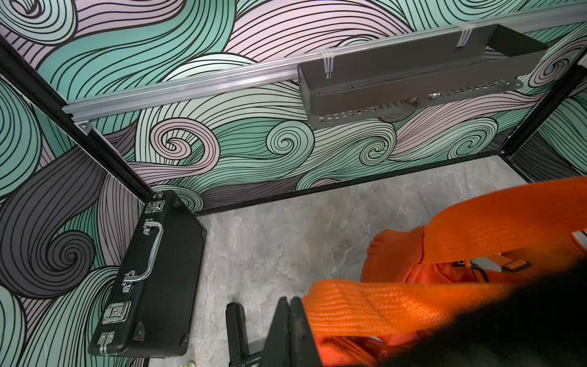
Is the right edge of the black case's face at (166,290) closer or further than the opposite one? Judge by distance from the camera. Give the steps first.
Normal (right, down, forward): [0.99, -0.10, 0.02]
Result: Further.

